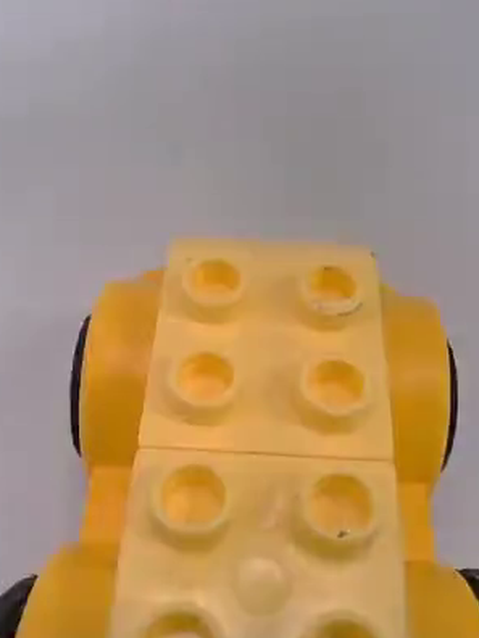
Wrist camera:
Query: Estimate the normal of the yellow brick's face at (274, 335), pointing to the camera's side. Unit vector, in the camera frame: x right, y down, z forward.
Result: [0.04, -0.55, -0.83]
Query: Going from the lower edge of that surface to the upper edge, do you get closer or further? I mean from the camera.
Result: Further.
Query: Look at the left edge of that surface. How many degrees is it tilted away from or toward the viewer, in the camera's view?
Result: 6 degrees toward.
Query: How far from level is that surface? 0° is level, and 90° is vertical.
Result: 7 degrees.
